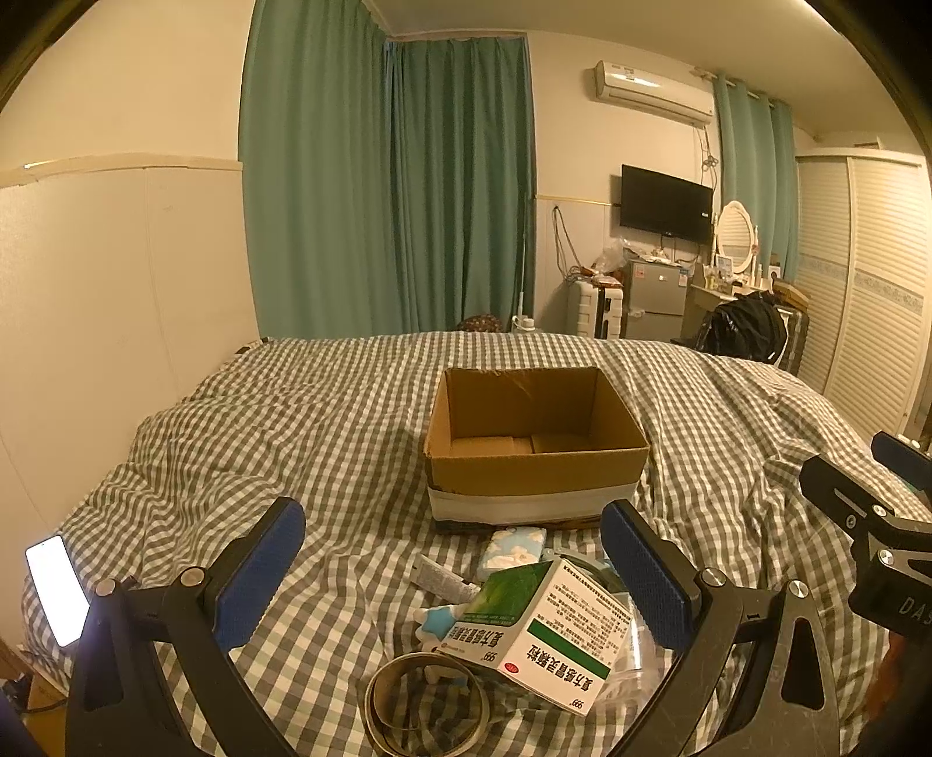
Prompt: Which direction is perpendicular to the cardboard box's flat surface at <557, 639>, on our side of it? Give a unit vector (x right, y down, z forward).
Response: (0.43, -0.48, -0.76)

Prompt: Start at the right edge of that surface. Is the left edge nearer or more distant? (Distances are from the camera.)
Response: nearer

